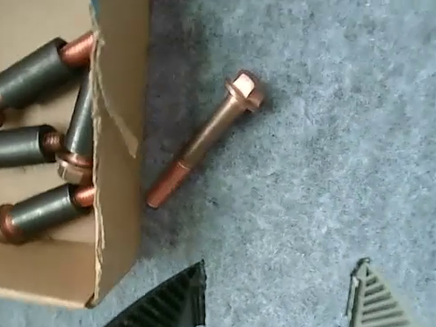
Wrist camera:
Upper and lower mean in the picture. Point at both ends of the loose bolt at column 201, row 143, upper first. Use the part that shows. column 257, row 78 and column 148, row 205
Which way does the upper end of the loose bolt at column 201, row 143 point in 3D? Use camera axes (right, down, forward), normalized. (0.64, -0.70, -0.31)
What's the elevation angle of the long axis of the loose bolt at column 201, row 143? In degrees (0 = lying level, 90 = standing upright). 3 degrees
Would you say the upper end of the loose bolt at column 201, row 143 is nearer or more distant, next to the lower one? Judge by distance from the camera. Nearer
